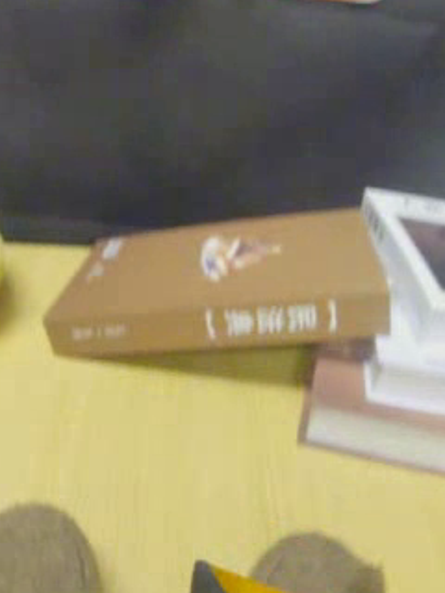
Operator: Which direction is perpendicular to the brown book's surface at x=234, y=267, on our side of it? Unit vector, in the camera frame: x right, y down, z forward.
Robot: (-0.18, -0.86, -0.47)
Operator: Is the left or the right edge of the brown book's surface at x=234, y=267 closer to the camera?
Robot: right
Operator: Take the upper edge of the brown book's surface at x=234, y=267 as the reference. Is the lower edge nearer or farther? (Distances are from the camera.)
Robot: nearer
